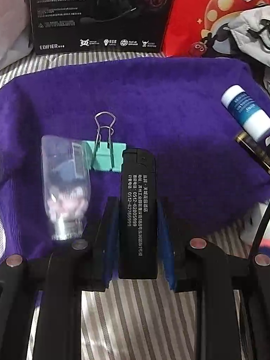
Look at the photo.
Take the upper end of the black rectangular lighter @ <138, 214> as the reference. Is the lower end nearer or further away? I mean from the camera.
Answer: Nearer
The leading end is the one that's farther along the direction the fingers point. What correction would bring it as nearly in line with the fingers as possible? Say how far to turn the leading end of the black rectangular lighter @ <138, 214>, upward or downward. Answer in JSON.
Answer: {"turn": "down", "degrees": 45}
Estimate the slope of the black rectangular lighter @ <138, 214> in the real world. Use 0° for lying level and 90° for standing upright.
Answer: 4°
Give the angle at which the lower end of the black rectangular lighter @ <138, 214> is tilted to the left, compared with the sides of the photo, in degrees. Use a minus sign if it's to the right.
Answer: 2
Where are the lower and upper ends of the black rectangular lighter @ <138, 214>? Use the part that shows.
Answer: <136, 279> and <140, 148>
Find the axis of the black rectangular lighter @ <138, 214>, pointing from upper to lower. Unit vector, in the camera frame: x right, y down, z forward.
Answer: (-0.04, 0.93, -0.37)
